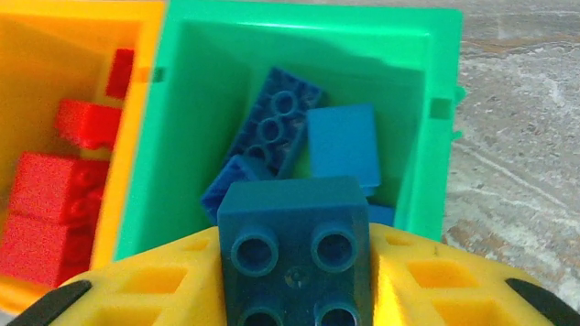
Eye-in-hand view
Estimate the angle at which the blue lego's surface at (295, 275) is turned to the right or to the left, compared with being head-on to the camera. Left by 1°.
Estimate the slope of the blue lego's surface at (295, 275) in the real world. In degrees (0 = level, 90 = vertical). 21°.
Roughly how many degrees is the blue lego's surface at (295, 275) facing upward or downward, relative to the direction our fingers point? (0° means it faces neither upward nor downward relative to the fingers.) Up by 21°.
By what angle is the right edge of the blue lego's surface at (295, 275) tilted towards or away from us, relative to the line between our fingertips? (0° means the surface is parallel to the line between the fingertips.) Towards by 1°.
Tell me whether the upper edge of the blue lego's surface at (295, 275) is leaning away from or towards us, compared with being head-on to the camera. Towards.
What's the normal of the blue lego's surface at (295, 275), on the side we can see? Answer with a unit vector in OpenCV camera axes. x=-0.03, y=0.23, z=-0.97
